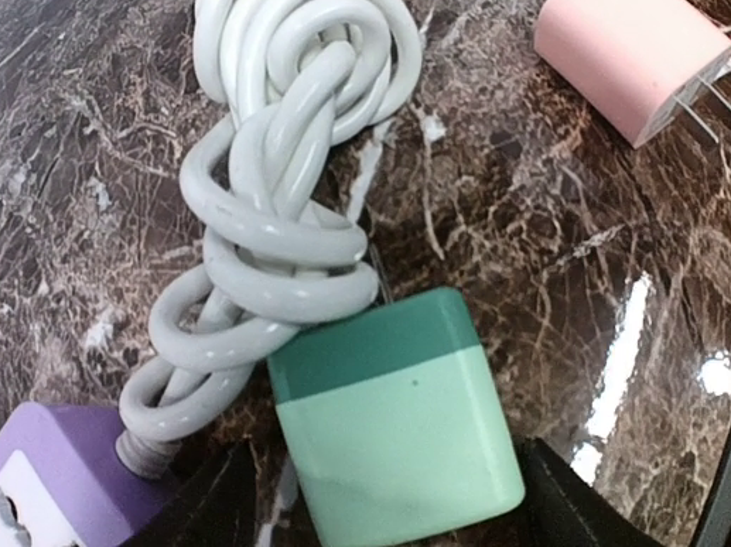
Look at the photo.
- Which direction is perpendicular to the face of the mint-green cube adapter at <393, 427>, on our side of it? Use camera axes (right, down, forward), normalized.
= [-0.17, -0.17, -0.97]
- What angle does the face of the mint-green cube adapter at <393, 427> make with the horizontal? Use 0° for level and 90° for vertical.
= 6°
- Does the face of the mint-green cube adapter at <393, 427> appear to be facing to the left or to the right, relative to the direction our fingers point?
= Left
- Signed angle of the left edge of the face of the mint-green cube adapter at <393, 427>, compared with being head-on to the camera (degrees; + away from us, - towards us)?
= 7
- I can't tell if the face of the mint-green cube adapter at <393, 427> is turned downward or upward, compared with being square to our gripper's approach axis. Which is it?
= Up
